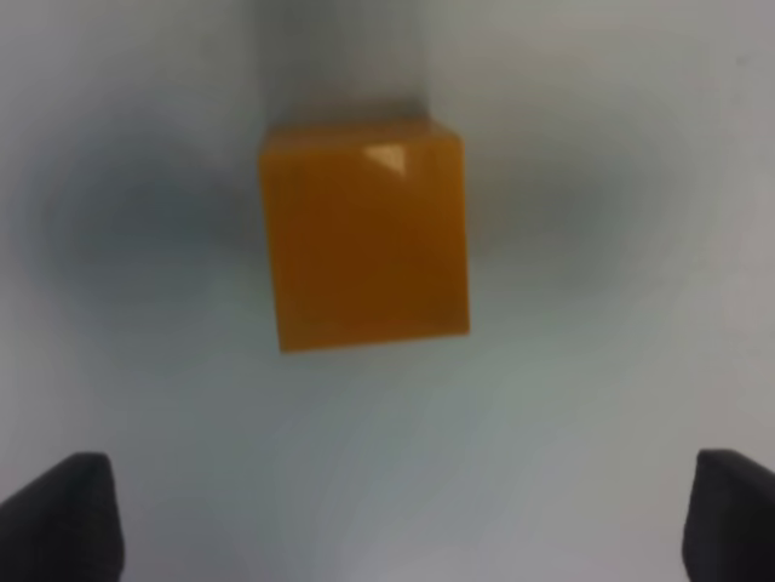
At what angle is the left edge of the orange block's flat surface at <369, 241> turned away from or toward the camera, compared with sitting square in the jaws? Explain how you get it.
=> Normal (right, down, forward): (0.07, 0.28, -0.96)
Line between the fingertips: (1.00, -0.01, -0.01)
Result: toward the camera by 4 degrees
